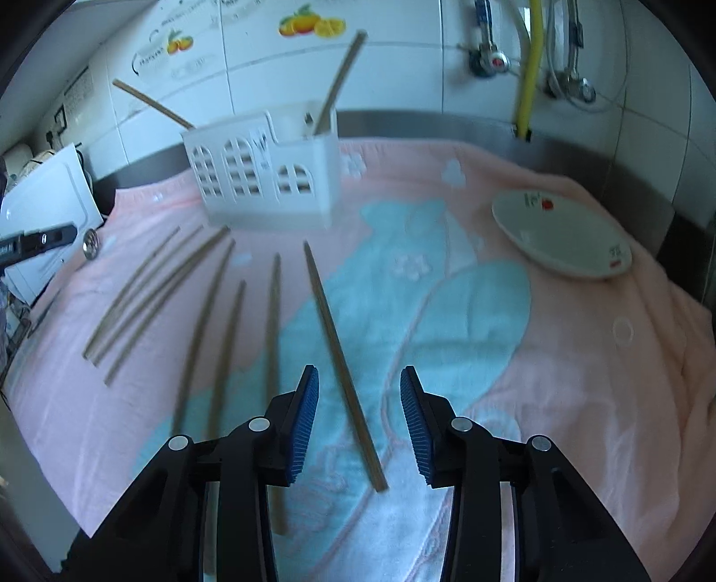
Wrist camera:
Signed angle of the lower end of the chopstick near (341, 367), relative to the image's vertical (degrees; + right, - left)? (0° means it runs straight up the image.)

17

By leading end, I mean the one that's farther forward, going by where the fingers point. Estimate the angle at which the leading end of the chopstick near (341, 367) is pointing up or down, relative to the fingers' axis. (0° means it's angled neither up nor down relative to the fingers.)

30° up

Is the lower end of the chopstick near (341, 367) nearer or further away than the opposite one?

nearer

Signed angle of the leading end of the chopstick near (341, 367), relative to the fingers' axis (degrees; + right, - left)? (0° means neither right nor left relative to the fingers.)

-19

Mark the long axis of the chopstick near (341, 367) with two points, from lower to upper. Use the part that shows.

(383, 491) and (304, 241)

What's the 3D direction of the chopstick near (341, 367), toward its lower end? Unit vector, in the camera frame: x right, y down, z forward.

[0.29, 0.65, -0.71]

